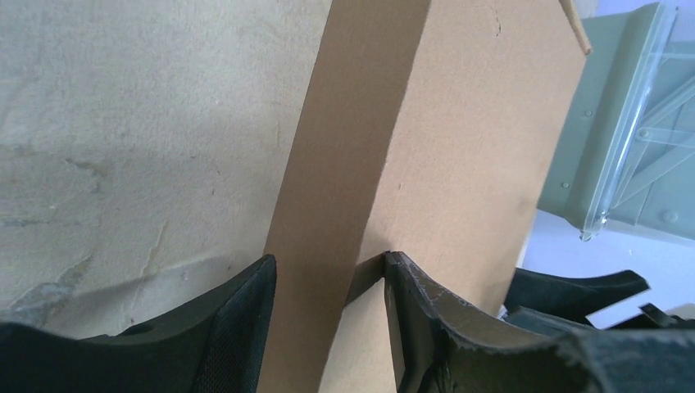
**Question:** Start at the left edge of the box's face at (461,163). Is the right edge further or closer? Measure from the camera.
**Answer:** Further

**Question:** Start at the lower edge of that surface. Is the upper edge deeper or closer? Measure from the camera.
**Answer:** Closer

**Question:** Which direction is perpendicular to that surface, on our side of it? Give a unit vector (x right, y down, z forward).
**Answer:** x=0.67, y=0.25, z=-0.70

